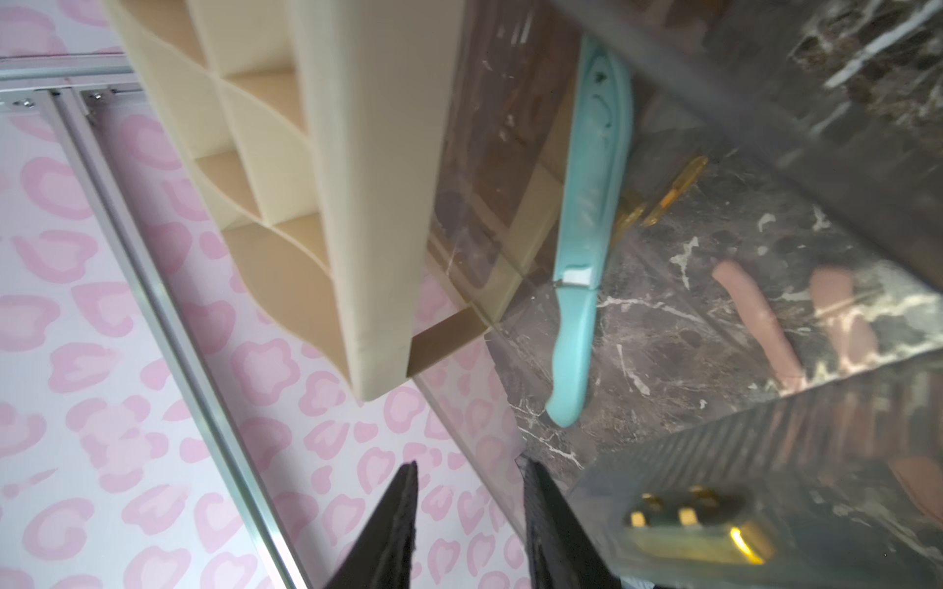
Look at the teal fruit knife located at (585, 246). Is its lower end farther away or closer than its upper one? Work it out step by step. Ends: lower (562, 426); upper (612, 32)
Axis, upper to lower (right, down, forward): (0.05, 0.85, 0.52)
Result: Farther away
